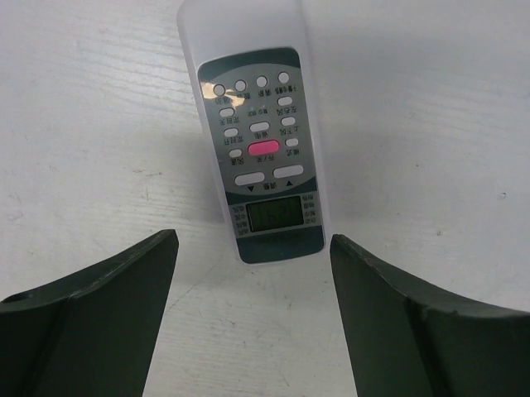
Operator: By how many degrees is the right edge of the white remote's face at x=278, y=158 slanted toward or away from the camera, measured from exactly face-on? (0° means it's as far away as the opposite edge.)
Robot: 3° away.
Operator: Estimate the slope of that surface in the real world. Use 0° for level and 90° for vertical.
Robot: 4°.
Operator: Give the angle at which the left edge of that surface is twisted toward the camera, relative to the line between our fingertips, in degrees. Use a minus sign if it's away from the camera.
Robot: 2
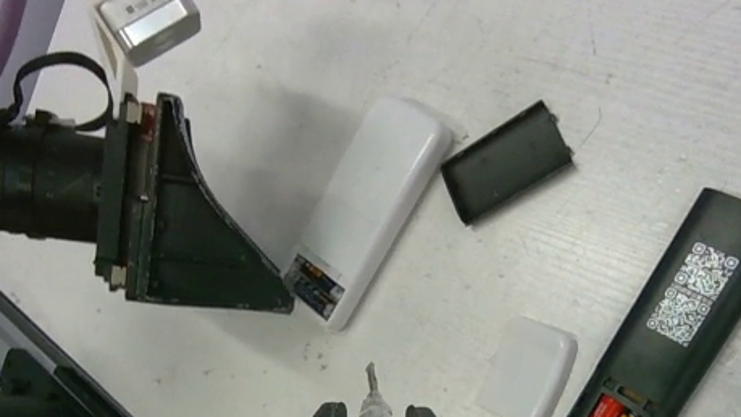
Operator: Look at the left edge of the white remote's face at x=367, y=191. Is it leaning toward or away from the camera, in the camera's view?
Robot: Away.
